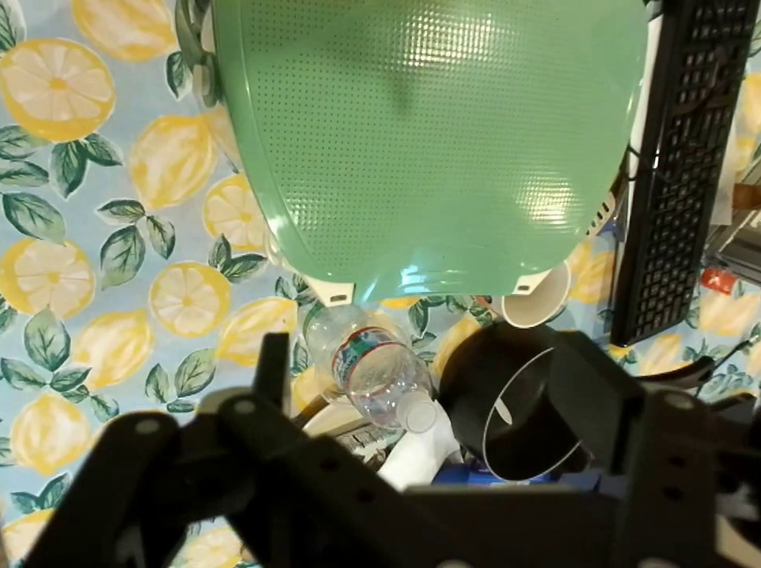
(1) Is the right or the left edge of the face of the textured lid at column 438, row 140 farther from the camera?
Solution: the right edge
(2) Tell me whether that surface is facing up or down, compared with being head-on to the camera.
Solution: down
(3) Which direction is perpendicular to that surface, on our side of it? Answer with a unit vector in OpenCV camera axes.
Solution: [0.43, 0.38, -0.81]
